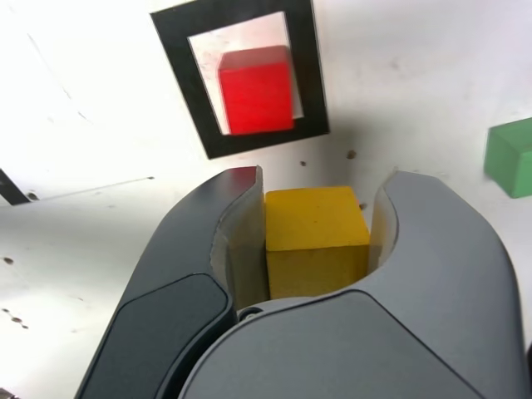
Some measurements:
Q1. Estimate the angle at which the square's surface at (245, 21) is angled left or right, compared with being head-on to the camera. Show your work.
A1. Normal (right, down, forward): x=0.00, y=0.61, z=-0.79
Result: Left by 3°.

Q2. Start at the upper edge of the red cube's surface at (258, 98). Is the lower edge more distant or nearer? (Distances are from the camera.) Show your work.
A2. Normal (right, down, forward): x=-0.01, y=0.60, z=-0.80
Result: More distant.

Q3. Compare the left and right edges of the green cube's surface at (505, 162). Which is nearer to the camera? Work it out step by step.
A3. Normal (right, down, forward): x=-0.96, y=0.20, z=0.17
Result: The right edge.

